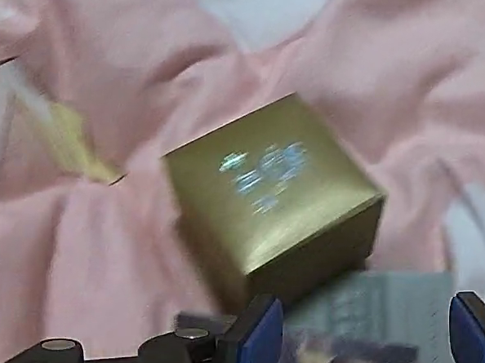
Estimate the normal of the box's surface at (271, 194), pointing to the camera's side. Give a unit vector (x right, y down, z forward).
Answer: [-0.01, -0.49, -0.87]
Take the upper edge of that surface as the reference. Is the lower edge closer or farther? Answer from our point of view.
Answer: closer
